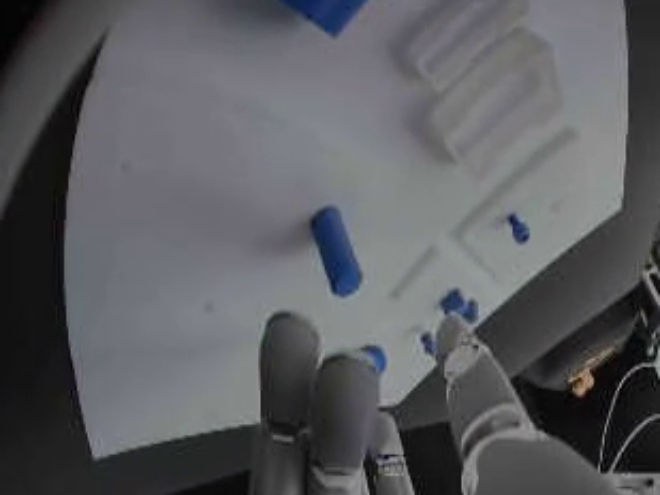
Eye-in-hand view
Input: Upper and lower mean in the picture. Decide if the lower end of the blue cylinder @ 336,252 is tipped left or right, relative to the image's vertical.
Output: right
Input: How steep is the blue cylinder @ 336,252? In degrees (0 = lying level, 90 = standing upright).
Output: 89°
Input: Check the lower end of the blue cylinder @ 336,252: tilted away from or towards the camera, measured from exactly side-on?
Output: towards the camera
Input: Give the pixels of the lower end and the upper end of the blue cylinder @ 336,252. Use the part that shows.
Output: 352,293 and 321,210
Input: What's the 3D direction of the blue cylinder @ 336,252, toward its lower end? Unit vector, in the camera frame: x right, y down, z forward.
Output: (0.29, 0.65, -0.70)
